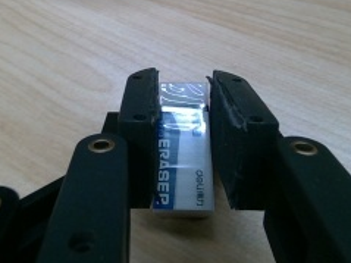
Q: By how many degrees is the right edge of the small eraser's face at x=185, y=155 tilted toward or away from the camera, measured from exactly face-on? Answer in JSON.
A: {"direction": "away", "degrees": 6}
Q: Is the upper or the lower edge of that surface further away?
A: Upper.
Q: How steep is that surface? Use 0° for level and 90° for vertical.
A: 6°.
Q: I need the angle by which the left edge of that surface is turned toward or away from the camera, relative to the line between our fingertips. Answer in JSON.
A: {"direction": "toward", "degrees": 1}
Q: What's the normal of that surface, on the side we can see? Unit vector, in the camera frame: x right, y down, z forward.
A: [0.06, -0.47, -0.88]
